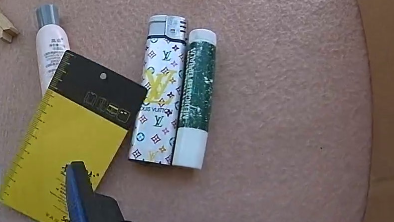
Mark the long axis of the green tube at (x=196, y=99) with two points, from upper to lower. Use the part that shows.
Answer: (x=201, y=29) and (x=186, y=168)
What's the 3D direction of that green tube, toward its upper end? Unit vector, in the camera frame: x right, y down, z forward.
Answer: (0.12, -0.97, 0.21)
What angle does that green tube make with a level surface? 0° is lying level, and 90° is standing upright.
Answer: 2 degrees.
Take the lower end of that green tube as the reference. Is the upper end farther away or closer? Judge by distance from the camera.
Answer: Farther away.
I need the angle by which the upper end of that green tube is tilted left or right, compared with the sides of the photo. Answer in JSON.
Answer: {"direction": "right", "degrees": 6}
